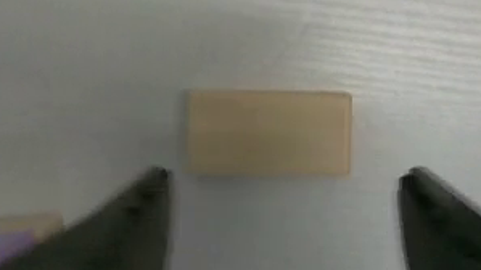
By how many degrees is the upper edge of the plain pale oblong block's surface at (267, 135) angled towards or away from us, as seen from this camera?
7° towards us
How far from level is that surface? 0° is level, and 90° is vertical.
1°
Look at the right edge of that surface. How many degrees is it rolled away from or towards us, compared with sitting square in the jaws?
2° away from us
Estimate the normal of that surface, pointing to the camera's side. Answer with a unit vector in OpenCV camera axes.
[-0.04, 0.13, -0.99]
